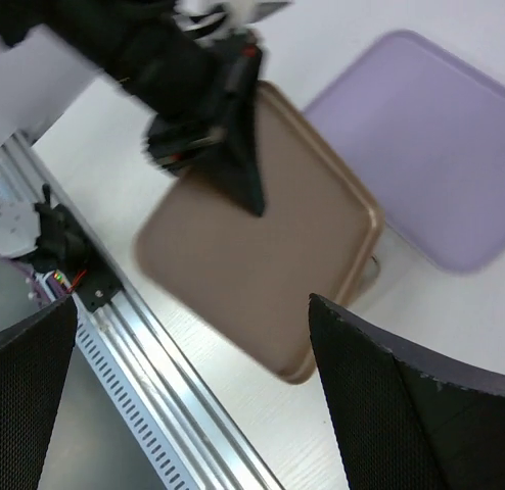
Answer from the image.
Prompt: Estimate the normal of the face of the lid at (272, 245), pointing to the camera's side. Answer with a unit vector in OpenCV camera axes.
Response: (0.57, 0.01, -0.82)

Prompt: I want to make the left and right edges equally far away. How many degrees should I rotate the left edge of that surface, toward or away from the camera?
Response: Turn it away from the camera by 38°

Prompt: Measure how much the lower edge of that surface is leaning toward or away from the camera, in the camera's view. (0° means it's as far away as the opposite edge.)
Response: Away by 1°

